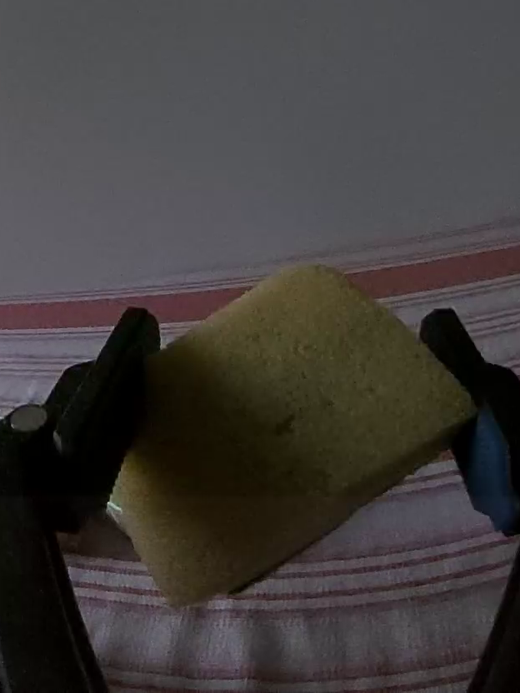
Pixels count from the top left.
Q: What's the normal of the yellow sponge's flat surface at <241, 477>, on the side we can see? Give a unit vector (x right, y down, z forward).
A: (-0.26, -0.20, -0.95)
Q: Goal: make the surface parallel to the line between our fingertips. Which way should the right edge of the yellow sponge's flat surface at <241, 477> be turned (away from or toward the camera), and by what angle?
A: Turn it away from the camera by 13°.
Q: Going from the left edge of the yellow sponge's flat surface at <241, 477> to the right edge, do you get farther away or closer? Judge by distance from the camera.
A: Closer.
